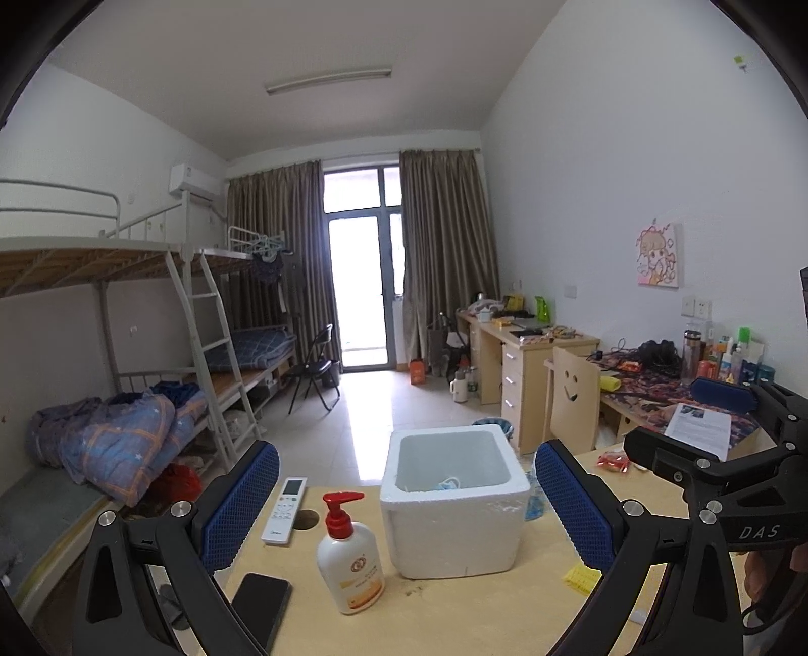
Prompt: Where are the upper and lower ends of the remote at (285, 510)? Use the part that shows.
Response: (299, 475) and (271, 546)

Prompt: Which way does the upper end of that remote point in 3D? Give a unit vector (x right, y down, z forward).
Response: x=-0.05, y=-0.16, z=0.99

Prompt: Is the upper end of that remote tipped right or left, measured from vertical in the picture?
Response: right

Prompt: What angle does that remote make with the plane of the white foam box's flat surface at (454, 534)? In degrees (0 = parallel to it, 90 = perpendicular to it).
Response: 85 degrees

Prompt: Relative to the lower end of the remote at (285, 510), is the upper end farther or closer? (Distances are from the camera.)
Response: farther

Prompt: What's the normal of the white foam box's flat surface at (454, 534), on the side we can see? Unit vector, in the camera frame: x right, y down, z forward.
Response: x=-0.03, y=0.16, z=-0.99

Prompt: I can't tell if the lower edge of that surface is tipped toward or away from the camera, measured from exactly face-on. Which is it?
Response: away

